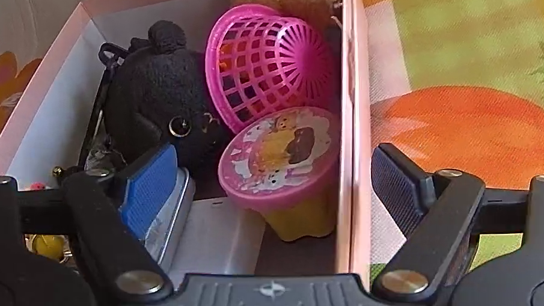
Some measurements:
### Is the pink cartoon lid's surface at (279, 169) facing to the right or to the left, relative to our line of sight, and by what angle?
5° to the left

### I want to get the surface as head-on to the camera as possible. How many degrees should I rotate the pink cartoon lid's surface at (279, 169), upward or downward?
turn it 15° downward

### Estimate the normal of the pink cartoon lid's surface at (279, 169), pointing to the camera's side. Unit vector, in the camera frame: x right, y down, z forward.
[-0.10, -0.30, -0.95]

